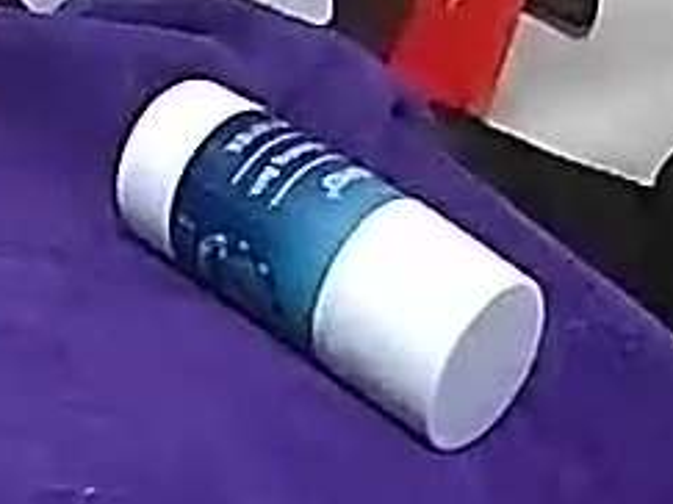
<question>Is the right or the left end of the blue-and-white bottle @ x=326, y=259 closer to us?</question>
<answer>Right</answer>
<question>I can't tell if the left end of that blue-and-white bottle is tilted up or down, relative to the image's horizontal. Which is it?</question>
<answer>Up</answer>
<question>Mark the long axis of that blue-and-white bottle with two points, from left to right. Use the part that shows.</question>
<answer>x=128, y=131 and x=515, y=400</answer>
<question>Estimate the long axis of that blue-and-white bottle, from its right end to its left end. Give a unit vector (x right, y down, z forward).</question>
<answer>[-0.76, -0.48, 0.44]</answer>
